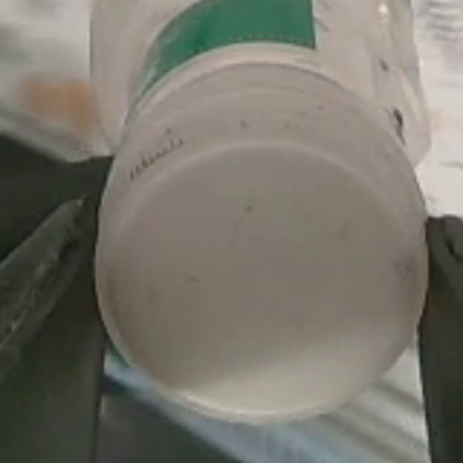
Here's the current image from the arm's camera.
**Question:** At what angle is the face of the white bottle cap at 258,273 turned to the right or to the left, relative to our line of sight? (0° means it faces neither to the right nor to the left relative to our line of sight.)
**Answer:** 2 degrees left

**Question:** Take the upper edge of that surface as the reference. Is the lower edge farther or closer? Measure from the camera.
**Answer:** Farther

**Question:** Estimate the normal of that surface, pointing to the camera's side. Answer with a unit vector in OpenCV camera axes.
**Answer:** [-0.05, 0.40, -0.91]

